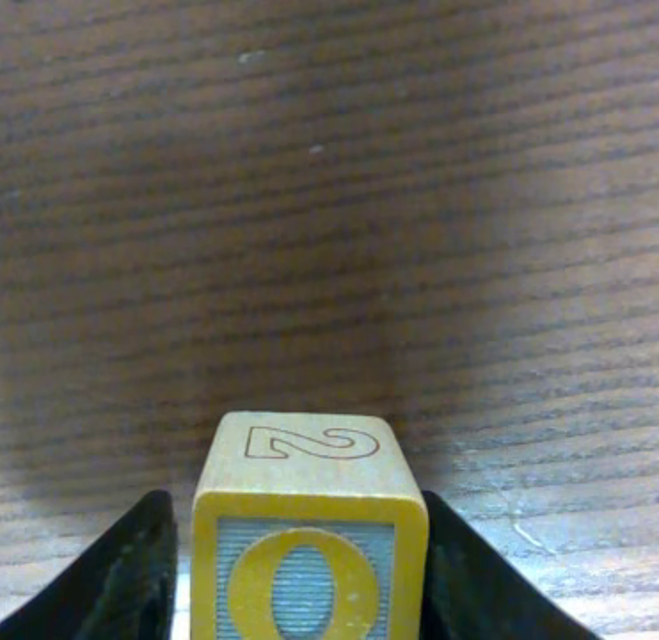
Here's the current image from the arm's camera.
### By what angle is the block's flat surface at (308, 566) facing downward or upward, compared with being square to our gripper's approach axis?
up by 19 deg

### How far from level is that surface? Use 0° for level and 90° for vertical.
3 deg

